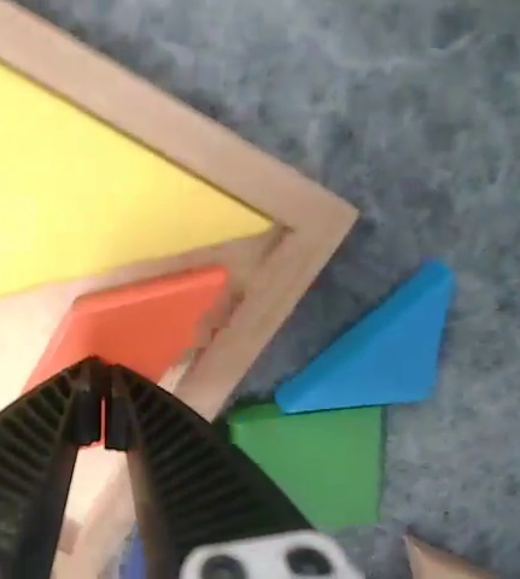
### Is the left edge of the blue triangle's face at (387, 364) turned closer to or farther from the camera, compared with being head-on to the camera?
Closer

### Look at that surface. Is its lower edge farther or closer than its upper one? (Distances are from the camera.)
Farther

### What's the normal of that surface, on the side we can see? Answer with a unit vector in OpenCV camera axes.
[0.17, 0.42, -0.89]

